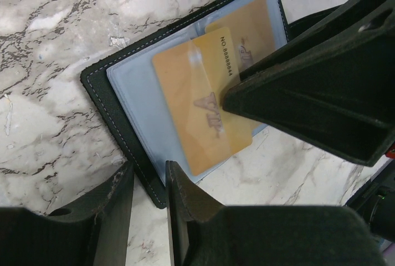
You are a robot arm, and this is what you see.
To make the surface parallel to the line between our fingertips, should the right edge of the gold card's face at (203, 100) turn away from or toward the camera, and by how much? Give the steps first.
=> Normal (right, down, forward): [0.48, 0.23, -0.85]
Line between the fingertips: [0.99, 0.00, 0.15]
Result: Turn it toward the camera by 20°
